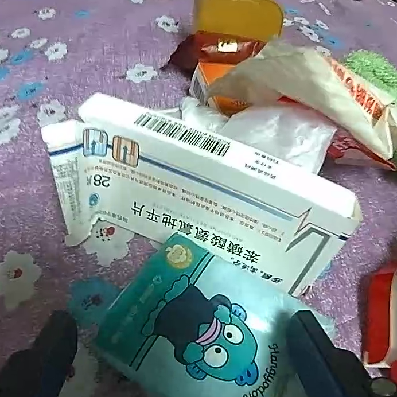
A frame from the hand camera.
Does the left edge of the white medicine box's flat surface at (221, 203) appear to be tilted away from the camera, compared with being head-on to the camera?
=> yes
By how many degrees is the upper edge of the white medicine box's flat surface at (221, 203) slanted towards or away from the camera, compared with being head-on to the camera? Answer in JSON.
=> {"direction": "towards", "degrees": 39}
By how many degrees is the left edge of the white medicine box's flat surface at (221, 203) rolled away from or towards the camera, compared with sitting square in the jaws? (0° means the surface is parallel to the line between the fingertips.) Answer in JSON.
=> {"direction": "away", "degrees": 20}
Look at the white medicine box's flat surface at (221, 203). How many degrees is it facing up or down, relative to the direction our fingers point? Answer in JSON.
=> {"direction": "down", "degrees": 28}
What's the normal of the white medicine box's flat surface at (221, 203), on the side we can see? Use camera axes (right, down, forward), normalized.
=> [-0.31, 0.59, -0.75]
